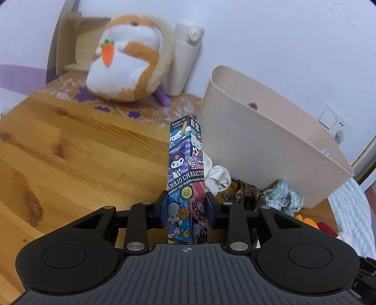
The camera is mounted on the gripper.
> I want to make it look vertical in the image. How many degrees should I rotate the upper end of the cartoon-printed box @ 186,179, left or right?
turn it right by 1 degree
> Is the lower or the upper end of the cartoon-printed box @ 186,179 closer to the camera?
lower
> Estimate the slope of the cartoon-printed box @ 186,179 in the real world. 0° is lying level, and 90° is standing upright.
17 degrees
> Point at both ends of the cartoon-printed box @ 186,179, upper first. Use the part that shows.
185,115 and 187,243
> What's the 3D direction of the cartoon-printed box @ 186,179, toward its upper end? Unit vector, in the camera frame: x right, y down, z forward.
x=-0.02, y=-0.87, z=0.49
